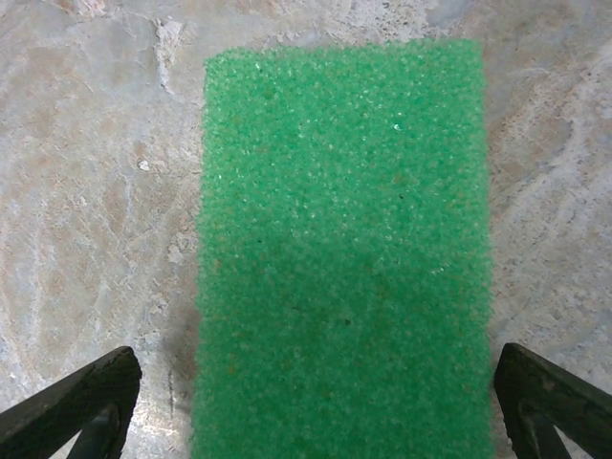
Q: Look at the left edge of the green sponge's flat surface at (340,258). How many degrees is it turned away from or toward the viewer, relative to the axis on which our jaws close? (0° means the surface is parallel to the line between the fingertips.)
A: away by 5°
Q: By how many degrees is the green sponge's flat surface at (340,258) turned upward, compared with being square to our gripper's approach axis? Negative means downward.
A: 32
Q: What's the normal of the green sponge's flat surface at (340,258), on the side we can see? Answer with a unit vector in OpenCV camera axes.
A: x=-0.12, y=-0.11, z=-0.99
